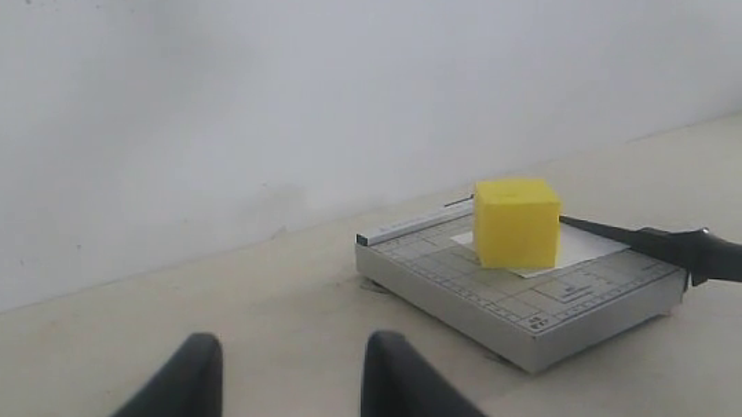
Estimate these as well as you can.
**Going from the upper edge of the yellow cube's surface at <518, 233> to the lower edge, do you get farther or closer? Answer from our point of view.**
farther

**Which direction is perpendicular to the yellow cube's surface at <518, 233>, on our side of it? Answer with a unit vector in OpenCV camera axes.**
[-0.03, 0.36, -0.93]

